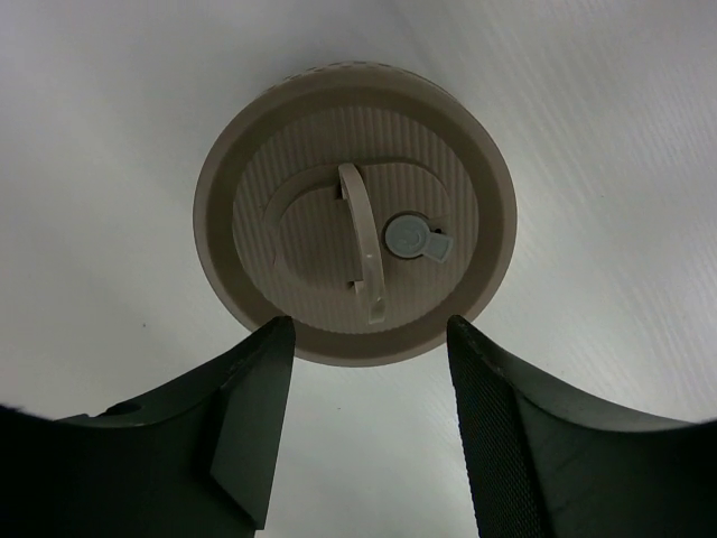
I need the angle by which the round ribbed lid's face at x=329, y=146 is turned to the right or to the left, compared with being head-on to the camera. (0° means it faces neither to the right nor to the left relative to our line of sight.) Left by 6 degrees
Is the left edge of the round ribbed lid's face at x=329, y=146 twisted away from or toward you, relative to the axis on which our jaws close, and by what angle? Away by 1 degree
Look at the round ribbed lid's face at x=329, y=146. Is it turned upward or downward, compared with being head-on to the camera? Down
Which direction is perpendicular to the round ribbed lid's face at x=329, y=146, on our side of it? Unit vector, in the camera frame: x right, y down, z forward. (-0.05, 0.47, -0.88)
